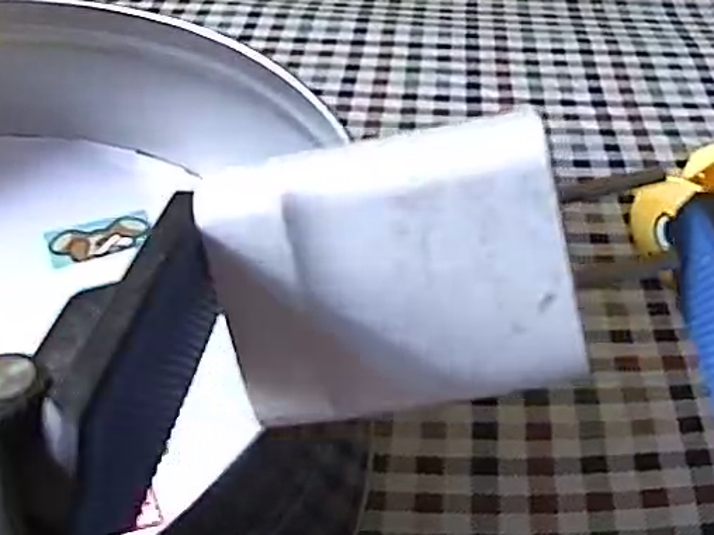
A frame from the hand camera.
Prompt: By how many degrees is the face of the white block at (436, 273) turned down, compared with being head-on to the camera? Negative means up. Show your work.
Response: Normal (right, down, forward): [-0.15, 0.08, -0.99]
Result: 5

